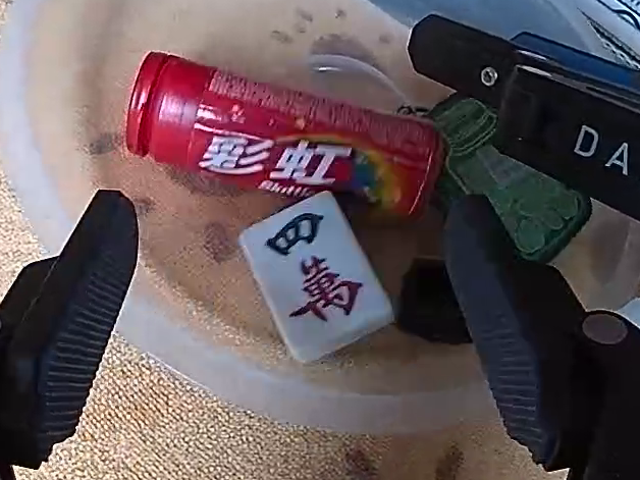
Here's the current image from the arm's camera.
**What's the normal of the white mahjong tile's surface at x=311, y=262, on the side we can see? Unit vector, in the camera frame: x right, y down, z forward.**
x=0.01, y=-0.38, z=-0.93

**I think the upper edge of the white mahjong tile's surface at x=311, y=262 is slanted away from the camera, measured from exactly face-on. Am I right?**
Yes

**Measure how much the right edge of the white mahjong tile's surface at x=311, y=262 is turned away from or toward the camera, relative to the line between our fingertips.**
Toward by 3 deg

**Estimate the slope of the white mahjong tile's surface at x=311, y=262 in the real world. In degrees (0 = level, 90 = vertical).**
16 deg

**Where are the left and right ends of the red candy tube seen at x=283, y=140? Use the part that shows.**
x=126, y=103 and x=441, y=172

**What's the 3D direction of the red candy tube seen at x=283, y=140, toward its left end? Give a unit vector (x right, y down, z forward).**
x=-0.96, y=-0.18, z=-0.22

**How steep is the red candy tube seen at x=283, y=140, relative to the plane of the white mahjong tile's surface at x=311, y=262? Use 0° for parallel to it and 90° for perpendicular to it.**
15 deg

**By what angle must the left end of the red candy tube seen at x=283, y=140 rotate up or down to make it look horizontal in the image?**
Turn it down by 12 deg

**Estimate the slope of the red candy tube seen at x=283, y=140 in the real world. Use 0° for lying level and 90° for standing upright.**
0 deg

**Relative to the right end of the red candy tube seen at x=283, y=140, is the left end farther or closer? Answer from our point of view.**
Closer

